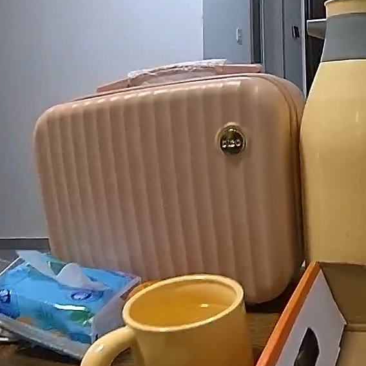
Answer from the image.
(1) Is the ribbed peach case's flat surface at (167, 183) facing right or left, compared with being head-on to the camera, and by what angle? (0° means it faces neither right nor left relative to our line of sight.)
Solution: left by 27 deg
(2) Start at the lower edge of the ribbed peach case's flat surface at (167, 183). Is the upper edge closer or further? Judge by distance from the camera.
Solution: closer
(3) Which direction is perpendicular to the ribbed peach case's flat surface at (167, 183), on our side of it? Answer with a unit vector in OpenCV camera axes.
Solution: x=-0.42, y=0.21, z=-0.88
